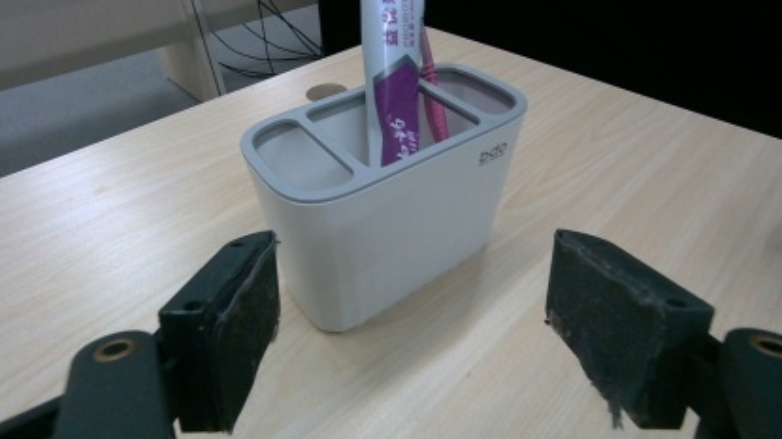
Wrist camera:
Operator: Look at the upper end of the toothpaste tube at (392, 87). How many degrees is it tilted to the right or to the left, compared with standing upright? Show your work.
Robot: Ends: upper (391, 0); lower (393, 164)
Axis, lower to upper (right, down, forward): [-0.01, -0.94, -0.34]
Up: [0.01, -0.73, -0.68]
Result: 1° to the left
